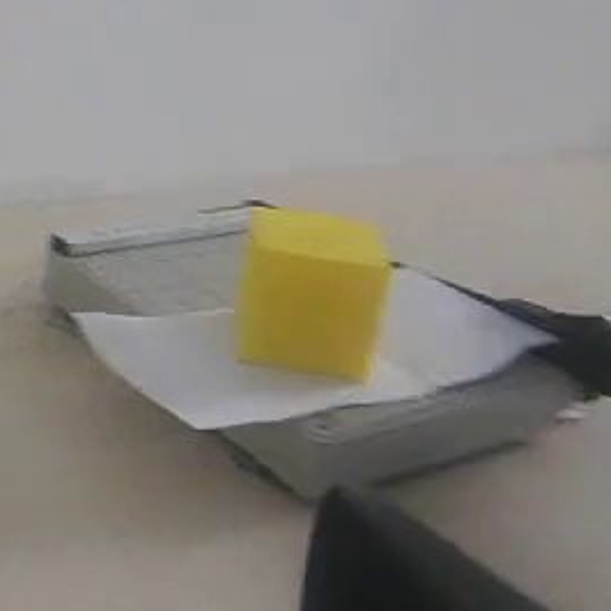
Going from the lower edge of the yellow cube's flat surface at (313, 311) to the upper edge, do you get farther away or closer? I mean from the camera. Closer
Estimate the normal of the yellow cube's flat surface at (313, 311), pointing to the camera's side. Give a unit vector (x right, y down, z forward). [0.08, 0.42, -0.90]
